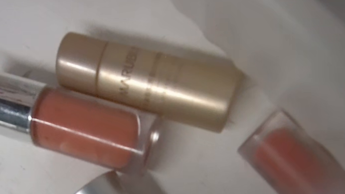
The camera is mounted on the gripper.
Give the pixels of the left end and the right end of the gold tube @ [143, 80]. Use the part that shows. [57, 54] and [231, 108]
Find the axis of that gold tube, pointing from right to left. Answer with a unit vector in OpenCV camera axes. (-0.95, -0.30, 0.12)
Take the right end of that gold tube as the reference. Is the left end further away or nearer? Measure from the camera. further away
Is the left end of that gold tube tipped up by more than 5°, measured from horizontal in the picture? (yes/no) yes
